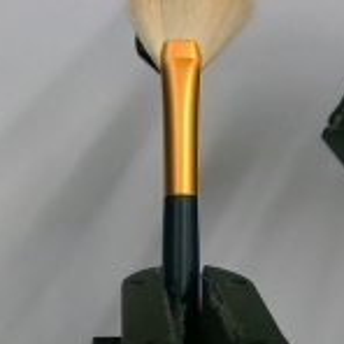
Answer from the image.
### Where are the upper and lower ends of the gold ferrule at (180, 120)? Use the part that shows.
(180, 40) and (181, 194)

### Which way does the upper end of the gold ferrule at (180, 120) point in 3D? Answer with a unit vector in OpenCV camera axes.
x=-0.01, y=-0.97, z=0.23

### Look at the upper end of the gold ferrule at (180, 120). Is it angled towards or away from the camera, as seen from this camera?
away from the camera

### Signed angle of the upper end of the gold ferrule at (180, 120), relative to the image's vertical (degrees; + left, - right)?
0

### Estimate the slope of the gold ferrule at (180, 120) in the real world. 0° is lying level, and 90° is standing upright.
29 degrees

